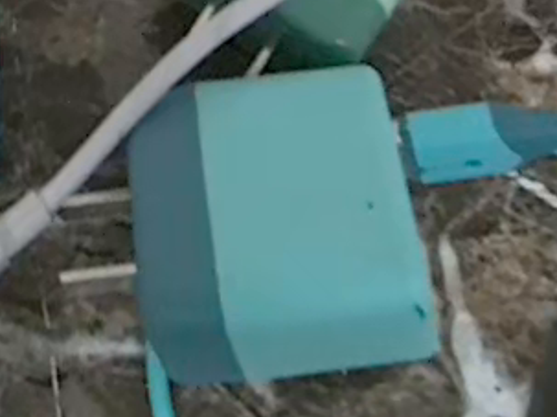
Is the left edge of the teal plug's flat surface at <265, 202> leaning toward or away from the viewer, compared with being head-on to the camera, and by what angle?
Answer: 6 deg away
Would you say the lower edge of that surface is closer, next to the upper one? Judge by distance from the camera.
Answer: yes
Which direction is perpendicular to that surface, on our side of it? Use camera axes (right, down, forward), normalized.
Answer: [-0.09, -0.39, -0.91]
